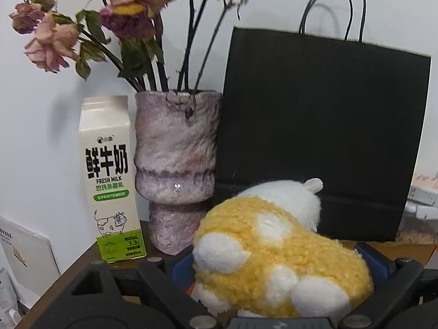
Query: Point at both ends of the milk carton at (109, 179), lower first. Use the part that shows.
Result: (124, 261) and (104, 96)
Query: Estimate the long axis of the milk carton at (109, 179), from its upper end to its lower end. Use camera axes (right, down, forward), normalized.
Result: (0.00, 0.97, 0.25)
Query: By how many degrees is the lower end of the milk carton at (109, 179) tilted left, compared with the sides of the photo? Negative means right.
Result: -7
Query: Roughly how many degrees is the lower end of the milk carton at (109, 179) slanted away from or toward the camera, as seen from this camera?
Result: 17° away from the camera
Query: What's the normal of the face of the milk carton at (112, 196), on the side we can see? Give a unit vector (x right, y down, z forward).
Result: (0.39, 0.25, -0.88)
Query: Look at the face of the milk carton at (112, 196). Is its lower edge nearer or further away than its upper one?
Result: further away
